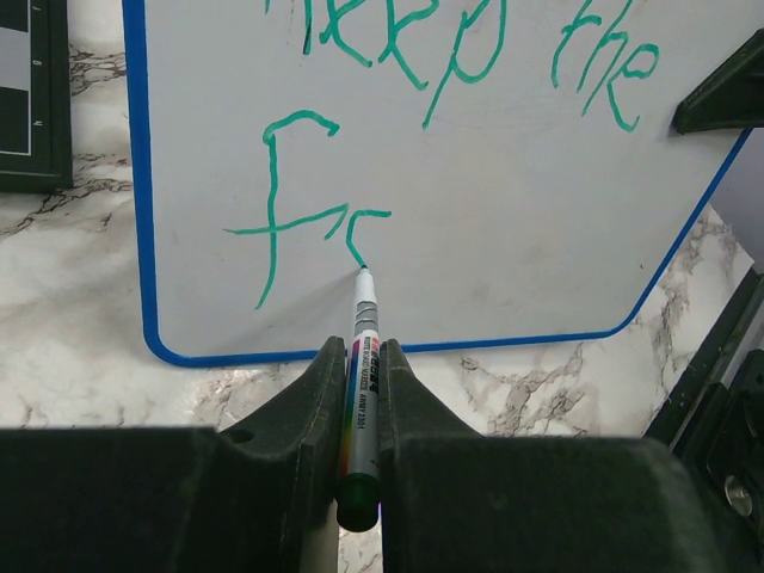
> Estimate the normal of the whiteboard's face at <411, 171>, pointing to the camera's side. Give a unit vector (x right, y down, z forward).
[0.33, 0.55, -0.77]
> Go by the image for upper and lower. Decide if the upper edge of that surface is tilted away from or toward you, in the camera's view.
Toward.
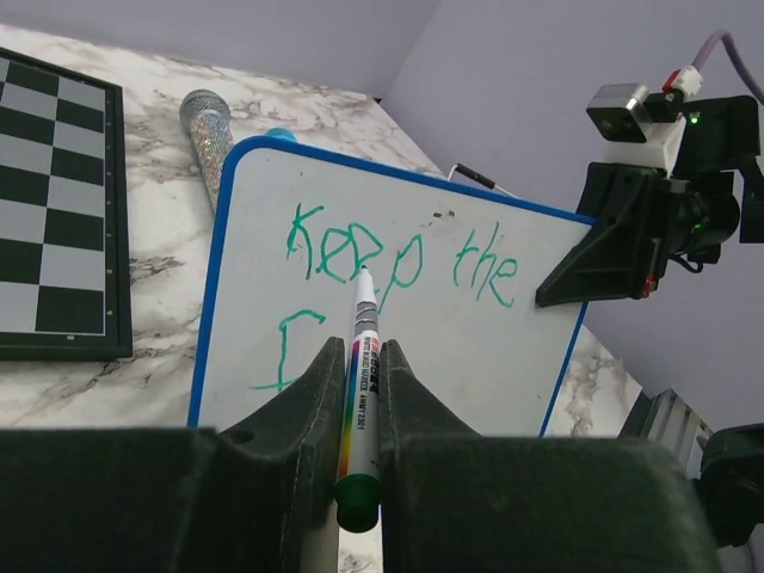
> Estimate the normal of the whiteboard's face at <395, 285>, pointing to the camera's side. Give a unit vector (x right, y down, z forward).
[0.44, 0.29, -0.85]
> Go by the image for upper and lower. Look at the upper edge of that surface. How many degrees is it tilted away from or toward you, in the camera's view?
19° toward.
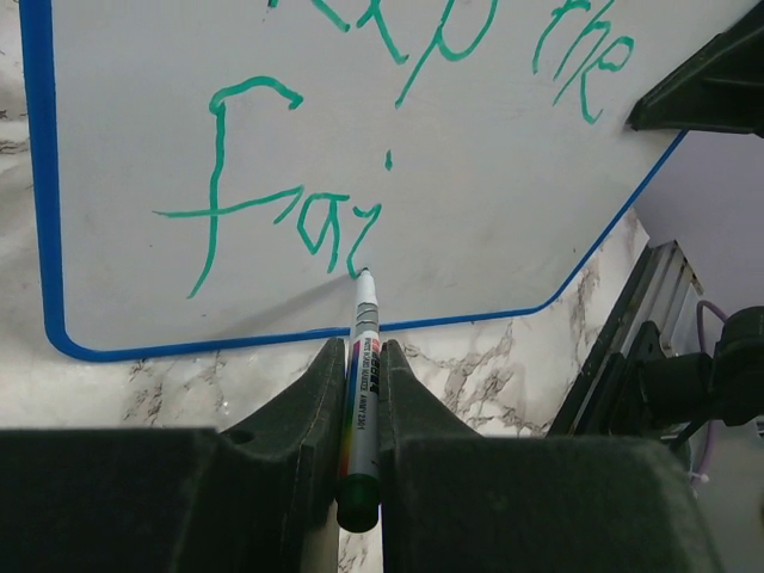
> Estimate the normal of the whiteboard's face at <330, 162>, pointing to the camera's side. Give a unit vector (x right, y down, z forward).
[0.45, 0.65, -0.61]
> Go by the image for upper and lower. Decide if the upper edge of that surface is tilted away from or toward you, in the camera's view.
Toward.
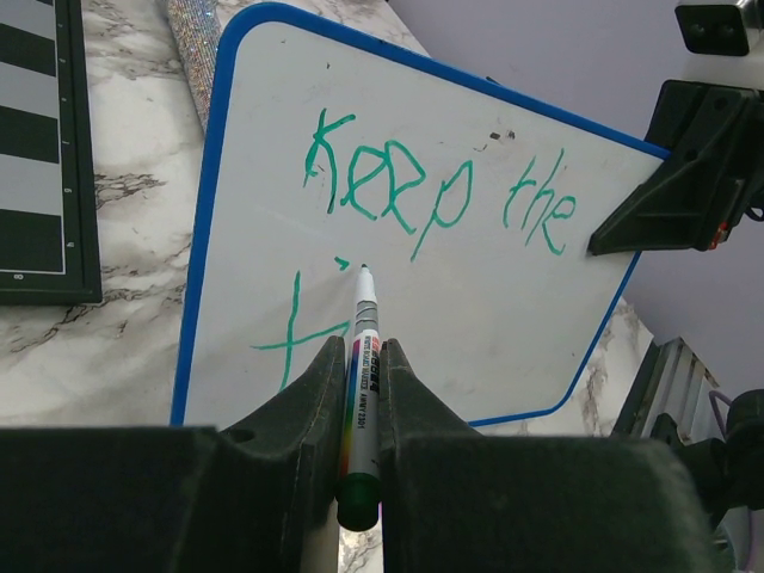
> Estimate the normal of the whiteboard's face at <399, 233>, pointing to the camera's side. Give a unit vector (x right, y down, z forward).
[0.46, 0.44, -0.78]
